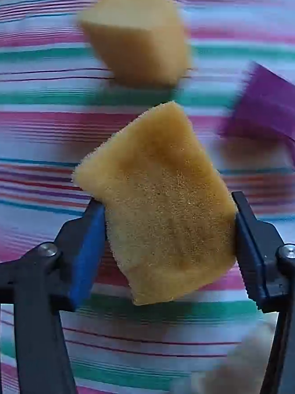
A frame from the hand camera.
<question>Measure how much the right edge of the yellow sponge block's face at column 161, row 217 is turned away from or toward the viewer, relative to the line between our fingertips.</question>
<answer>2 degrees toward</answer>
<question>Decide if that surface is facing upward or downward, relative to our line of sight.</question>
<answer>down</answer>
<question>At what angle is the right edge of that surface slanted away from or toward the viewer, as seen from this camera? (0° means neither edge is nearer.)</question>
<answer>4 degrees toward</answer>
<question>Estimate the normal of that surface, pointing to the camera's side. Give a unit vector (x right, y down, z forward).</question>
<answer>(-0.11, 0.13, -0.99)</answer>
